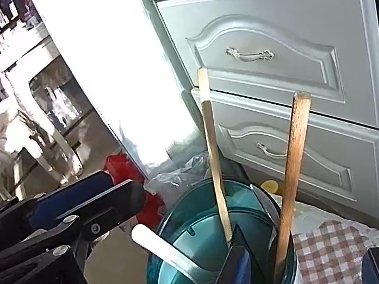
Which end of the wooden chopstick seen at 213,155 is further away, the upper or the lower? Lower.
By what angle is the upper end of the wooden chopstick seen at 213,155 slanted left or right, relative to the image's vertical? Left by 9°.
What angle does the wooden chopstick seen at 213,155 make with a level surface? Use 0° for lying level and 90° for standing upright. 62°.
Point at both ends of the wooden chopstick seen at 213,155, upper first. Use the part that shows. 201,67 and 229,243
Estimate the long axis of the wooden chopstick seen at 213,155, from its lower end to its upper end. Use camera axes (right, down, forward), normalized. (-0.17, -0.96, -0.22)
